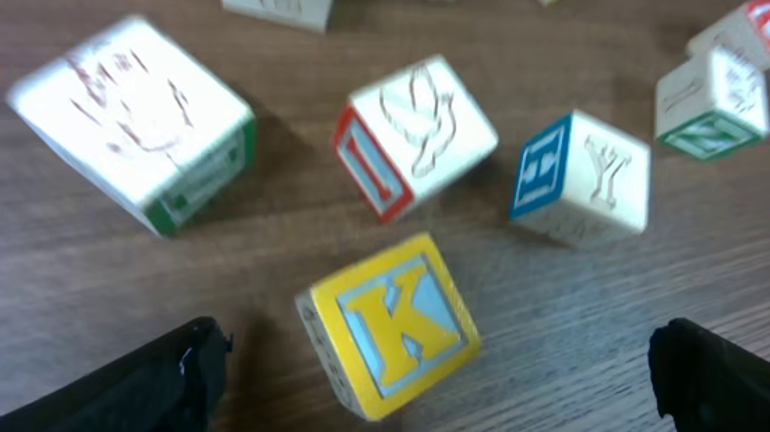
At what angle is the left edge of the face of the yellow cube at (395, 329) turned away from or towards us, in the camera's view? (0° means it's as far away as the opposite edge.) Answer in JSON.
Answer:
{"direction": "towards", "degrees": 16}
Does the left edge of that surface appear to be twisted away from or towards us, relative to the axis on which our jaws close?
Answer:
towards
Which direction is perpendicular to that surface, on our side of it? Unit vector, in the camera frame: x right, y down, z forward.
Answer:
[0.26, -0.26, -0.93]
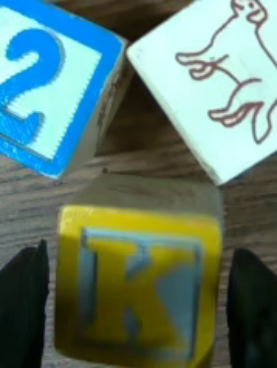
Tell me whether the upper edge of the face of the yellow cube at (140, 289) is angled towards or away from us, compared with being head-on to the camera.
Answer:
towards
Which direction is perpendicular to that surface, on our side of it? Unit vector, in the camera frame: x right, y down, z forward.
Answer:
[-0.15, 0.17, -0.97]
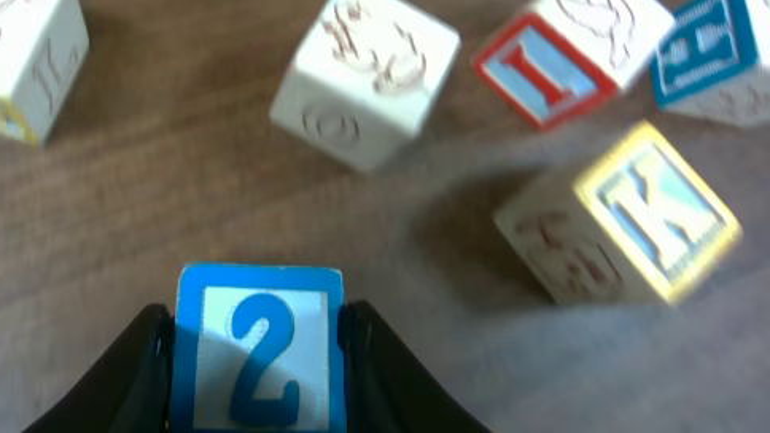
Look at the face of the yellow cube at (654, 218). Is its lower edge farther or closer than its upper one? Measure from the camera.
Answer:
closer
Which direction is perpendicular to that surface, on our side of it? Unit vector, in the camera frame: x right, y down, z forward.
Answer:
[0.37, -0.20, -0.91]
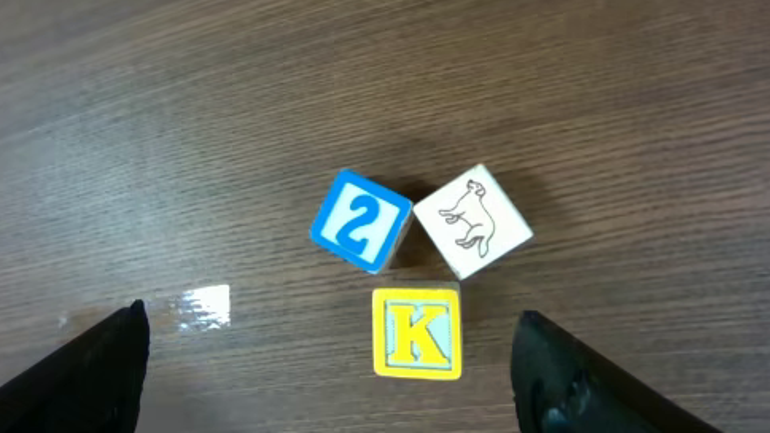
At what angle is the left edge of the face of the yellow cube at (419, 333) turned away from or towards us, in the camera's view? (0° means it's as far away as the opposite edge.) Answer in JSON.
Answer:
{"direction": "away", "degrees": 7}
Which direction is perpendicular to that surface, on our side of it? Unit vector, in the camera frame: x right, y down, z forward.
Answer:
[-0.18, 0.01, -0.98]
